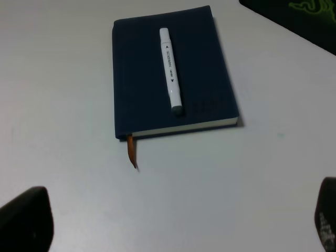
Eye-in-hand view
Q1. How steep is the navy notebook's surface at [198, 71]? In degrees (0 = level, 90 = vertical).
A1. 0 degrees

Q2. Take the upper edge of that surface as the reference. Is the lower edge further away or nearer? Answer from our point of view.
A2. nearer

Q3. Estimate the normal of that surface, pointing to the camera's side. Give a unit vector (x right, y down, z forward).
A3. [-0.07, -0.54, -0.84]

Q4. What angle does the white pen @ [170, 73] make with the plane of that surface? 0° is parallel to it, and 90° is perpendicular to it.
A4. 1 degree

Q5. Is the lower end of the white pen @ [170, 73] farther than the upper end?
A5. no

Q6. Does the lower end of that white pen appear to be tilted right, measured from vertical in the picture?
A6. yes

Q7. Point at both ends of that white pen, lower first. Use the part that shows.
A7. [178, 115] and [162, 28]

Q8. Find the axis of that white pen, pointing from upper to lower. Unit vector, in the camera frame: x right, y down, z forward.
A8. [0.12, 0.82, -0.56]

